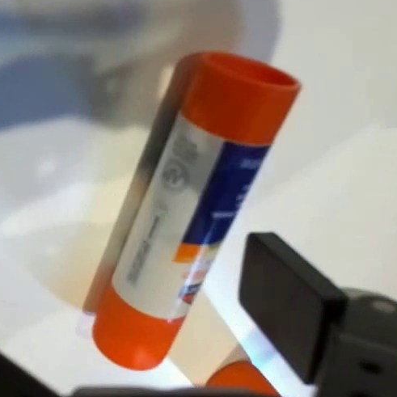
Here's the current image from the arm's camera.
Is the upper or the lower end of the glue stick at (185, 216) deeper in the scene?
Lower

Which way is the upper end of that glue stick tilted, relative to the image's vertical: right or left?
Right

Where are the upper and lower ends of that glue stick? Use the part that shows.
(256, 61) and (118, 364)

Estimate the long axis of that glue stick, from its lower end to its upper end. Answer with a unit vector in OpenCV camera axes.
(0.36, -0.83, -0.43)

